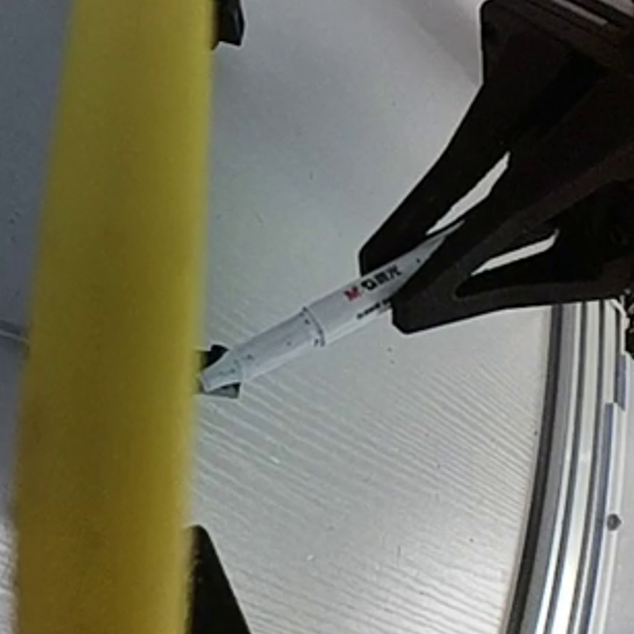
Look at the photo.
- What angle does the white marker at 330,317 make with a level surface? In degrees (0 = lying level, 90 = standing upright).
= 31°
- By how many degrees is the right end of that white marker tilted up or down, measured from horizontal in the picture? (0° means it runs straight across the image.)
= 30° up
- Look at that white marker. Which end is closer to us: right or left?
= left
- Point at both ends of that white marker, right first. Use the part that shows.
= 456,239 and 201,389
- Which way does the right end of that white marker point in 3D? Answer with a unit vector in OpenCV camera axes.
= [0.84, -0.48, 0.25]
